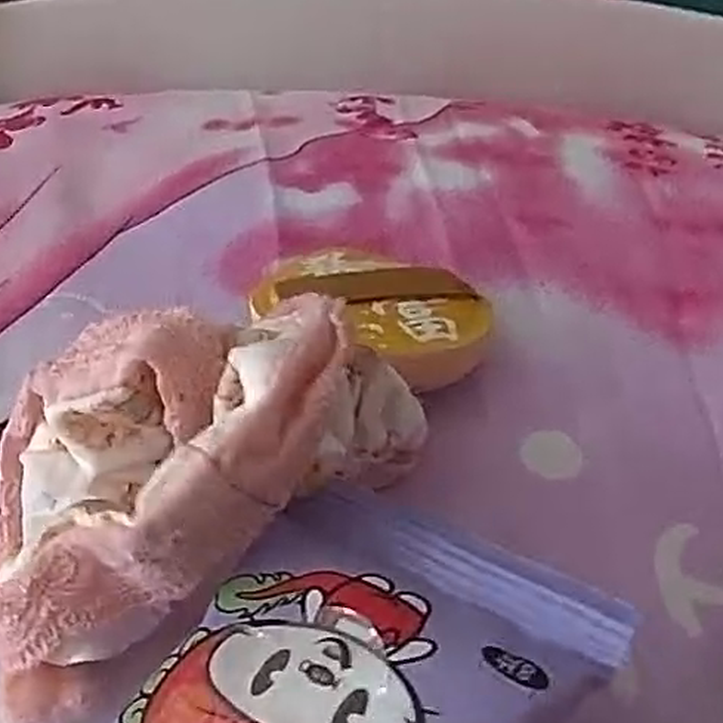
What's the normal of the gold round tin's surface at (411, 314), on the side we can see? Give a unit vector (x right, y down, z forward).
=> (0.27, -0.77, -0.58)
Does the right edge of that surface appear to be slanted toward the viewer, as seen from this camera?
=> no
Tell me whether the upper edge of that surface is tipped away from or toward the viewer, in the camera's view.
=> away
